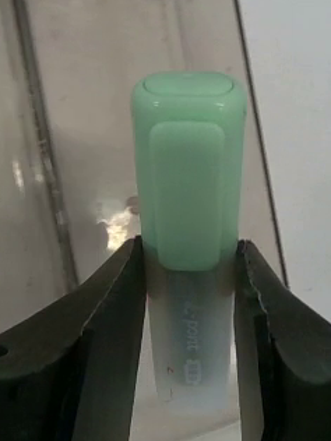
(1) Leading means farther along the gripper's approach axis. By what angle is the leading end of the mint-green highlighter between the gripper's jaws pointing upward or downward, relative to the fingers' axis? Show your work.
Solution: Ends: upper (x=191, y=71); lower (x=187, y=412)
Axis, lower to upper (right, down, forward): (-0.02, -0.79, -0.61)
Fingers: (0.06, -0.80, 0.59)
Result: 74° upward.
